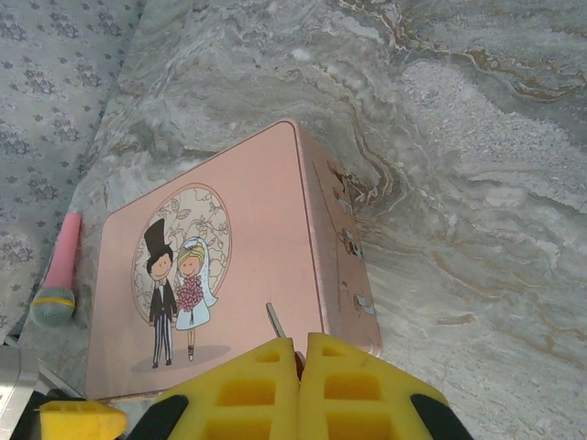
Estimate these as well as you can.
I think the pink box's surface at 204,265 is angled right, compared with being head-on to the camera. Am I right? No.
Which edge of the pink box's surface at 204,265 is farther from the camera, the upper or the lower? Upper.
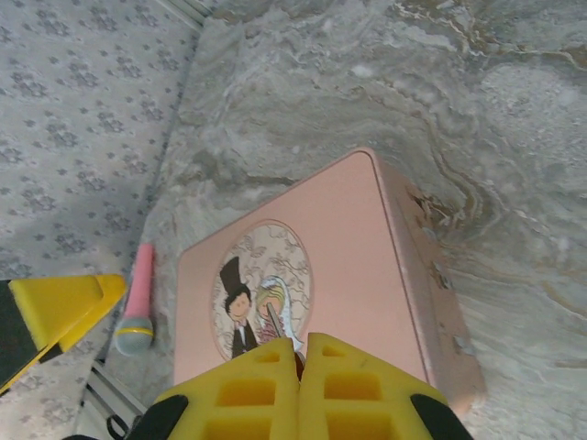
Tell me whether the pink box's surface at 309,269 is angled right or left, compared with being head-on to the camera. Left.
